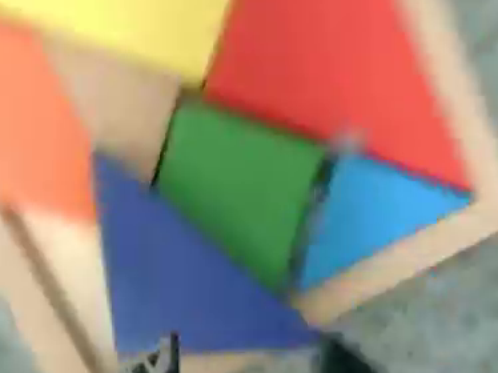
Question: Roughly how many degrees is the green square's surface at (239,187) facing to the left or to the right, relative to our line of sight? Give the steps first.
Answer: Normal (right, down, forward): (0.06, -0.02, -1.00)
Result: Right by 2 deg.

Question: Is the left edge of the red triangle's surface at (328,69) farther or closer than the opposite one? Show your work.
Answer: Normal (right, down, forward): (0.08, -0.02, -1.00)
Result: Closer.

